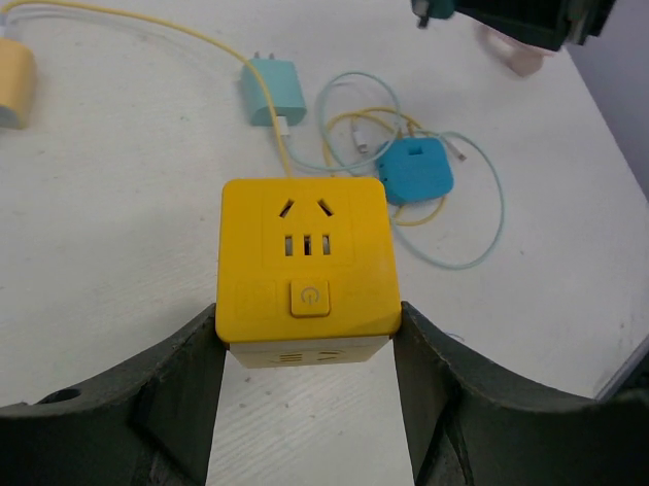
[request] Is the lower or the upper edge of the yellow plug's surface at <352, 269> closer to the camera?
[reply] lower
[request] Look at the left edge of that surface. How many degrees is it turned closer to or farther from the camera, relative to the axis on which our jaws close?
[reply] closer by 5 degrees
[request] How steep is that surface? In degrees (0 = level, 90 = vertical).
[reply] 21 degrees
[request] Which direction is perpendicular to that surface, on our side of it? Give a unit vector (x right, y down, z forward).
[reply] [0.08, -0.40, -0.91]
